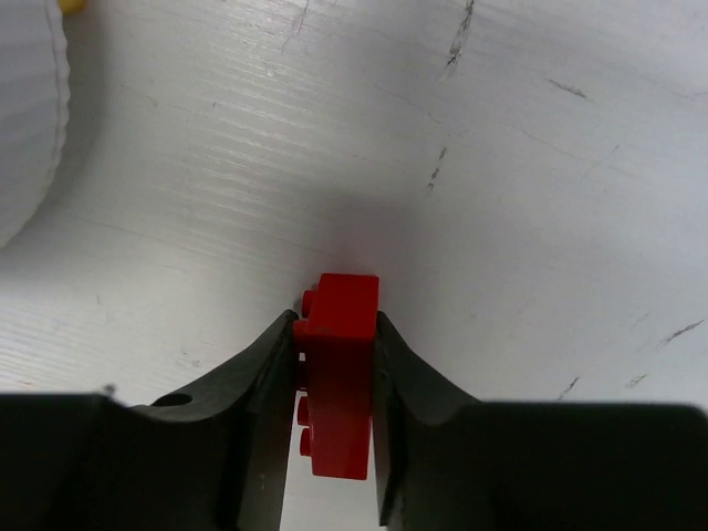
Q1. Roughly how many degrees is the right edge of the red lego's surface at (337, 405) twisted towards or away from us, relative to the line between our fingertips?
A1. 4 deg towards

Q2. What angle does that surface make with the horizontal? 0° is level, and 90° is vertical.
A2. 2 deg

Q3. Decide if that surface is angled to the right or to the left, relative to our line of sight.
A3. Left

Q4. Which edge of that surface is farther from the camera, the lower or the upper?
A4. Lower

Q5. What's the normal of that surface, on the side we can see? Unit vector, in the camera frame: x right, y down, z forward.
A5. (-0.08, 0.50, -0.86)

